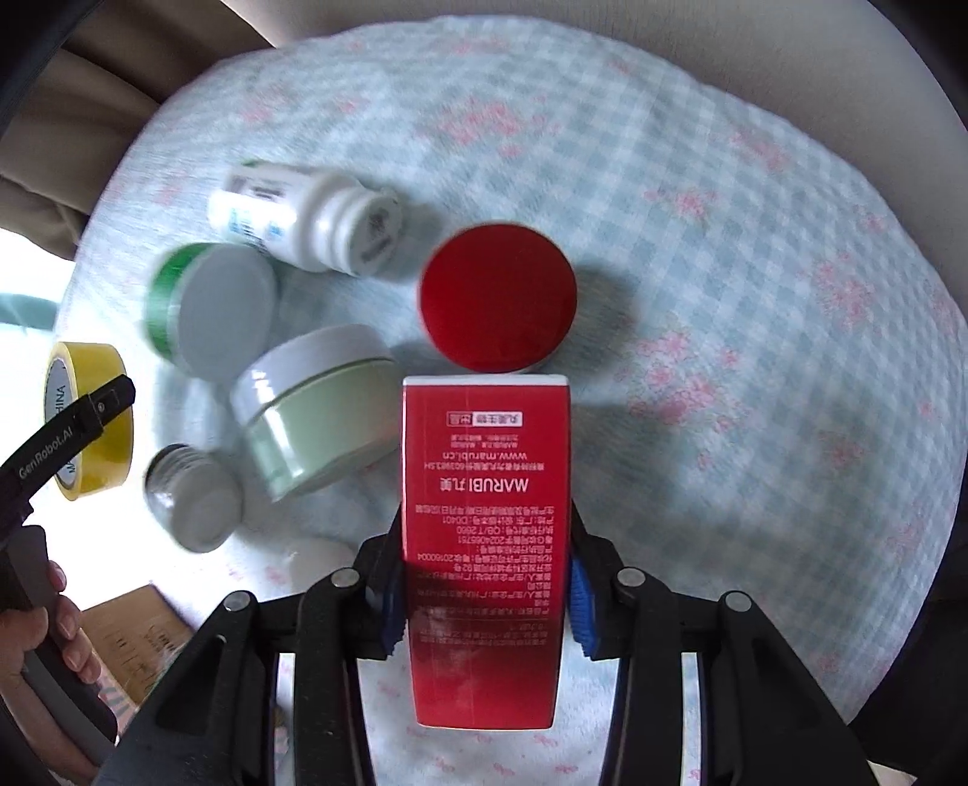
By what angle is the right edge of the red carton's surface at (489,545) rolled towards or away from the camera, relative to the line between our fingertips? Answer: Towards by 4 deg.
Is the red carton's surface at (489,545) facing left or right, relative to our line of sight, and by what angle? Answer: Left by 3 deg.
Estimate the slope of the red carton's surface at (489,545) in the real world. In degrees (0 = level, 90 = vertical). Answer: 8 deg.
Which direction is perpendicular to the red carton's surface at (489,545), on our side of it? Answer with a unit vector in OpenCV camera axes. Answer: (-0.06, -0.16, -0.99)
